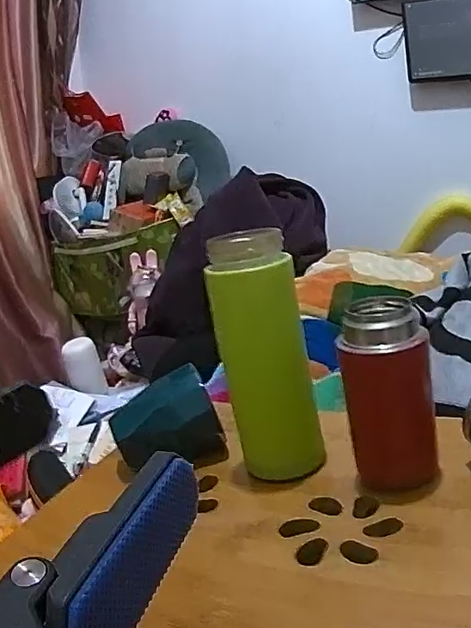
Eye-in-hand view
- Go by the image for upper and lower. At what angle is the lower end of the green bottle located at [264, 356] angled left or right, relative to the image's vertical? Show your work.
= Ends: lower [289, 479]; upper [244, 231]
Result: right by 10°
